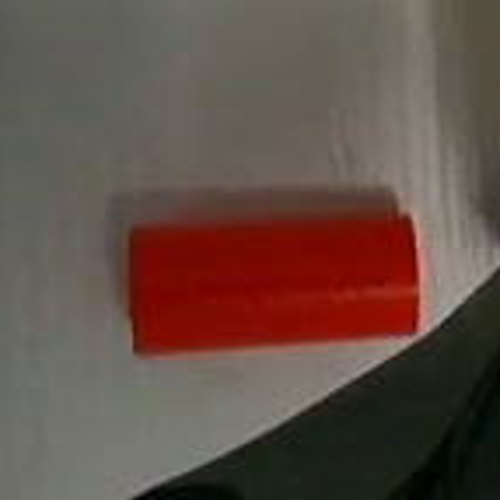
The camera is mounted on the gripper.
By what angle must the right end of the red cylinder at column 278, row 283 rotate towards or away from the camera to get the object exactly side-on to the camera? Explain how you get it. Ends: right column 418, row 269; left column 128, row 299
Axis, left to right (right, down, forward): [1.00, -0.08, -0.04]
Result: turn it away from the camera by 2 deg
